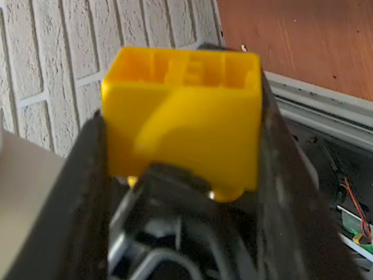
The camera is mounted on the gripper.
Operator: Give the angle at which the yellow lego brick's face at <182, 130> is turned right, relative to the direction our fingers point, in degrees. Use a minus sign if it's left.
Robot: -4
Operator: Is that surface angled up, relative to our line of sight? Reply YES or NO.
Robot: NO
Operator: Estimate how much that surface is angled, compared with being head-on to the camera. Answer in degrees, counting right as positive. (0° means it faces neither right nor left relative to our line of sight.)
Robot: -6
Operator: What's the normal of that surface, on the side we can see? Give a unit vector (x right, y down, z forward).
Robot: x=-0.08, y=0.66, z=-0.75
